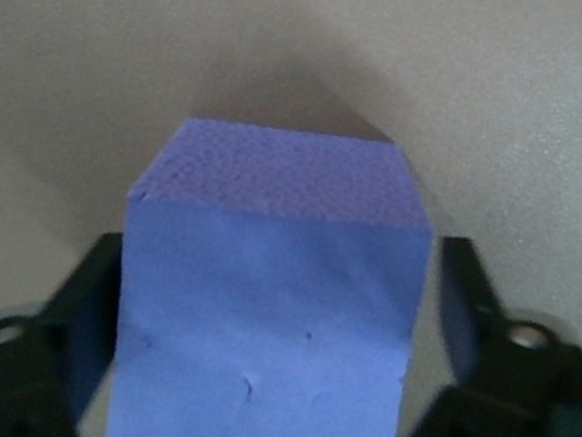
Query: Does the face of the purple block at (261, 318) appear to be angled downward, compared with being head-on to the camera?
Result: yep
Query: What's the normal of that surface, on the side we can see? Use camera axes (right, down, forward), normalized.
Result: (-0.03, 0.38, -0.93)
